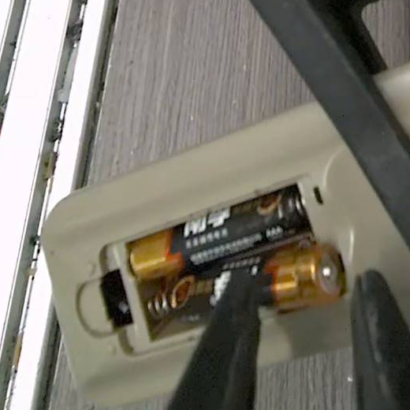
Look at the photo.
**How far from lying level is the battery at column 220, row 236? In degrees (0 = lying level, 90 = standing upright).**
24°

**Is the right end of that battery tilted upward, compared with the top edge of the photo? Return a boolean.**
True

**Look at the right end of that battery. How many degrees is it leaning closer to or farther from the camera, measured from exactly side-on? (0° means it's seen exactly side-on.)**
29° closer

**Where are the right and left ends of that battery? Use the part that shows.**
column 304, row 207 and column 129, row 267

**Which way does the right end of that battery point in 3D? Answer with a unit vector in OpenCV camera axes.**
[0.83, -0.25, -0.49]

